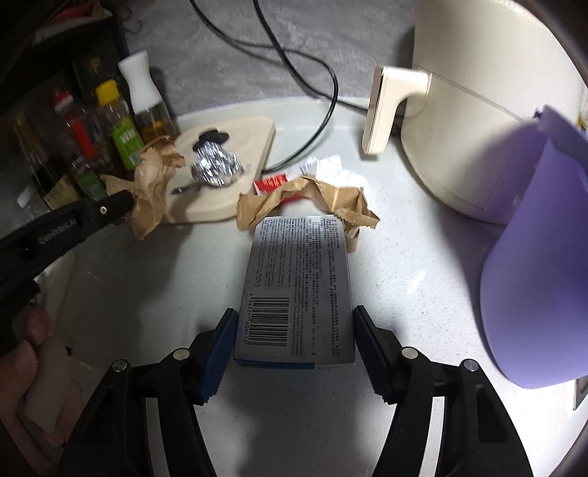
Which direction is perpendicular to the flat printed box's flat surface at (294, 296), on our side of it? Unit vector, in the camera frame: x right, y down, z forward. (-0.10, -0.68, -0.72)
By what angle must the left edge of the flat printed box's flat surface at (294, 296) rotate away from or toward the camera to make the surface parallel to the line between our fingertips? Turn it toward the camera by 6°
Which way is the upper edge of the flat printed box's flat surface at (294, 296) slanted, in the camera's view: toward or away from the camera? Away
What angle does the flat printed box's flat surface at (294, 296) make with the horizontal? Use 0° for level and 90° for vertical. 5°
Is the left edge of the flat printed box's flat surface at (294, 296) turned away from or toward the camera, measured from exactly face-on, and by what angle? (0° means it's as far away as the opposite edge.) Away by 6°
